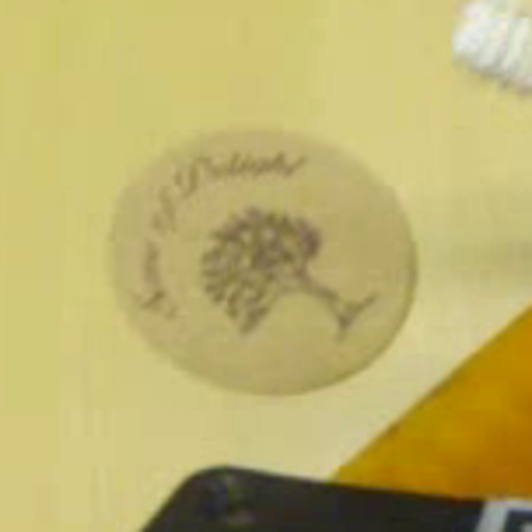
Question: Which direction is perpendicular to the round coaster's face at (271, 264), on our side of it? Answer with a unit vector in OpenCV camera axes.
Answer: [-0.29, -0.22, -0.93]

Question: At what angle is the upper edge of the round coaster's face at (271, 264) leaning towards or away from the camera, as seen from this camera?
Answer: away by 14 degrees

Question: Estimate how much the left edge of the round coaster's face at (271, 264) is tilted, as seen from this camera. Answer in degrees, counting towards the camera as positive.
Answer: -17

